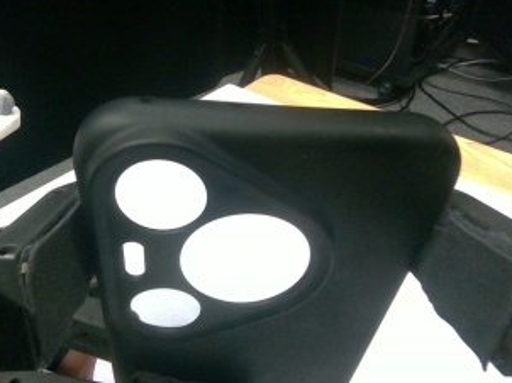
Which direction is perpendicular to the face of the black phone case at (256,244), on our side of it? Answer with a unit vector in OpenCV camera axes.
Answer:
(0.15, 0.48, -0.87)
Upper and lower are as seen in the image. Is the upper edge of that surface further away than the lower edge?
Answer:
no
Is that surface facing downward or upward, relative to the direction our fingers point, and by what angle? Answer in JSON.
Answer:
{"direction": "down", "degrees": 9}
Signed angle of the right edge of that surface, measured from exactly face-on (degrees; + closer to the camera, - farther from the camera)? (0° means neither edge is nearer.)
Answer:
-10
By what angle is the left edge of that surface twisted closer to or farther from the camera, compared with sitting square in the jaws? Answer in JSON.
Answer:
{"direction": "closer", "degrees": 2}
